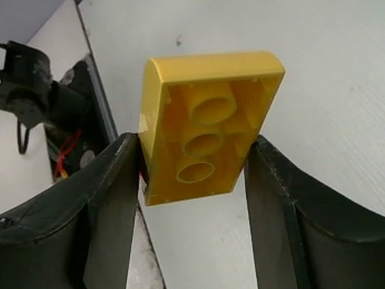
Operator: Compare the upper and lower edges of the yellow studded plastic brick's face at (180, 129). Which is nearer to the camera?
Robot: Upper
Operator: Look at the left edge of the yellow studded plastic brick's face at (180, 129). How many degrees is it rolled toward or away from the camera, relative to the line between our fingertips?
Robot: 16 deg toward
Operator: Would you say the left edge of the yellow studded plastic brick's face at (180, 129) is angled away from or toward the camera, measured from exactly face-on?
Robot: Toward
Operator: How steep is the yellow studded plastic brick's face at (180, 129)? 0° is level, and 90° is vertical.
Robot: 89 deg
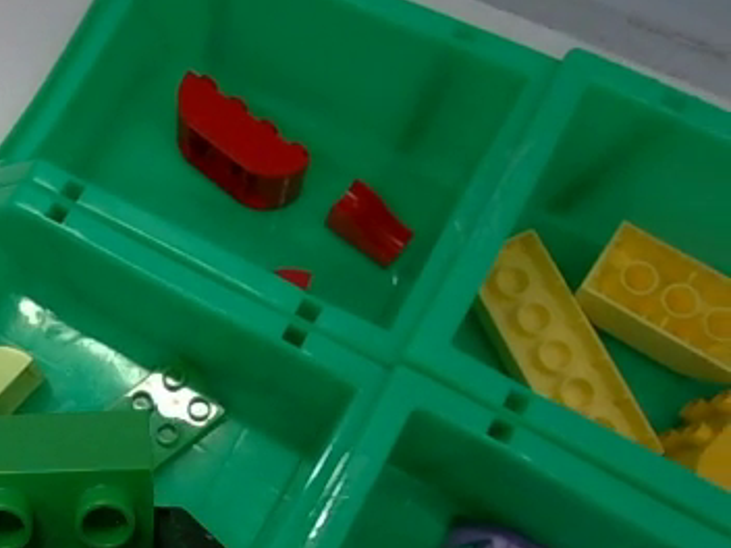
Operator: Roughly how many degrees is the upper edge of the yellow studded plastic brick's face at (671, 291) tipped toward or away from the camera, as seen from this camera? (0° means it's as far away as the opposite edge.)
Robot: 18 deg away
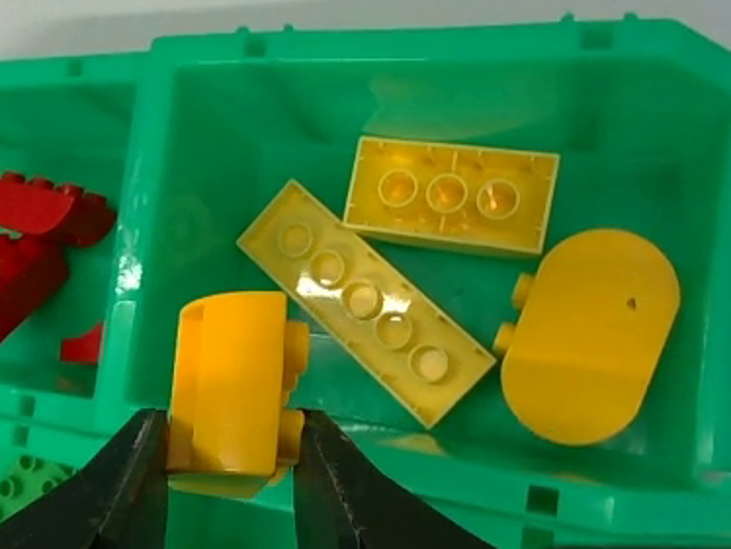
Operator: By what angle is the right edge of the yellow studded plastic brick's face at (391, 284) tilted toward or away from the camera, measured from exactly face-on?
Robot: 12 deg toward
